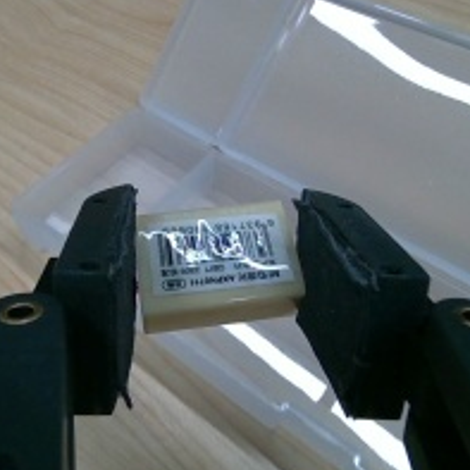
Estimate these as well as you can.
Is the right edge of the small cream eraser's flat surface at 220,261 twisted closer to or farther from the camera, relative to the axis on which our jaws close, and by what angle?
3 degrees closer
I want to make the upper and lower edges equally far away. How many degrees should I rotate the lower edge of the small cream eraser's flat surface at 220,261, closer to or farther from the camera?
turn it 25 degrees farther from the camera
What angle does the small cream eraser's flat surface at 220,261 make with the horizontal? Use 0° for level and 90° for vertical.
8 degrees
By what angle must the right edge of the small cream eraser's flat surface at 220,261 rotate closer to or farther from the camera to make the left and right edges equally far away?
turn it 2 degrees closer to the camera
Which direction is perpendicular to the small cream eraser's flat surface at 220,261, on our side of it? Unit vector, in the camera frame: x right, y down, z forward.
(0.05, -0.47, -0.88)
